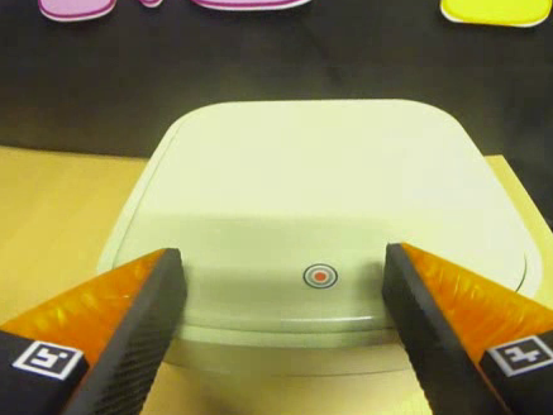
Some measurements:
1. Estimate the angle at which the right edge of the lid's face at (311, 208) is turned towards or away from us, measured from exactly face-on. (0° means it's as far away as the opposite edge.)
0°
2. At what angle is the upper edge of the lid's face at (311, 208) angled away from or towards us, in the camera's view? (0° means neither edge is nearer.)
43° away
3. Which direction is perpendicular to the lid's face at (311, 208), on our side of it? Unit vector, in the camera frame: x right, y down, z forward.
x=-0.05, y=-0.68, z=-0.73
